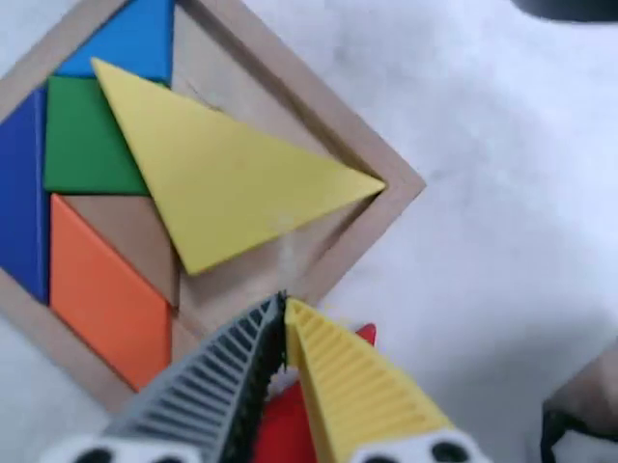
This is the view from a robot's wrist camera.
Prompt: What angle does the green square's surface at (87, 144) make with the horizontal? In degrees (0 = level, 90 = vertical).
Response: 2 degrees

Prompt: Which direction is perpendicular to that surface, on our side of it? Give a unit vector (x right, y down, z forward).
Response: (0.10, -0.05, -0.99)

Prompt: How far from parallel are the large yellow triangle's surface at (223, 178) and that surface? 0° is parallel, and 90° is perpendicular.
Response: 0 degrees

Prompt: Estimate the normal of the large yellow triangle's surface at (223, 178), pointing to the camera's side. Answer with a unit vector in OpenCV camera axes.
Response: (0.10, -0.06, -0.99)

